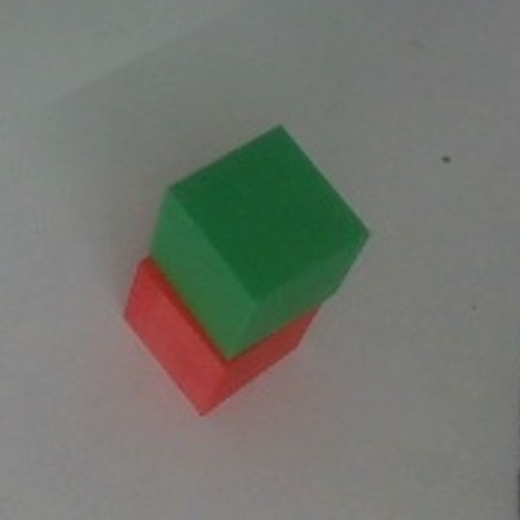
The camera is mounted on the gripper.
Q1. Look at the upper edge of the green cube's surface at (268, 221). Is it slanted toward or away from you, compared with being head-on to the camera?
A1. Away

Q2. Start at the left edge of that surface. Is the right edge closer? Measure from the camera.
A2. No

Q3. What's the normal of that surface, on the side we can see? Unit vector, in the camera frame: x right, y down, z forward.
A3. (0.20, -0.30, -0.93)

